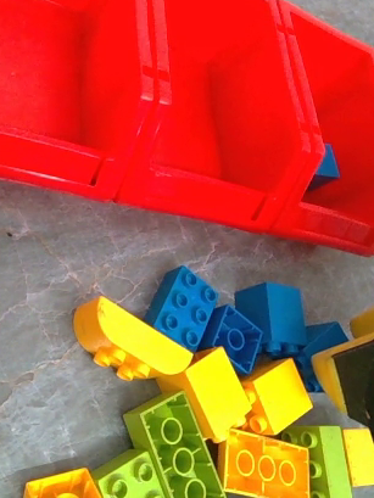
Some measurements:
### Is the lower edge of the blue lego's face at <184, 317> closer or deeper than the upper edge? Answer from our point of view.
closer

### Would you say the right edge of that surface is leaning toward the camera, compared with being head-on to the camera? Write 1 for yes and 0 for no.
0

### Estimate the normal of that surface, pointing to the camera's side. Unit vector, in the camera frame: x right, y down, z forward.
(0.56, -0.34, -0.75)

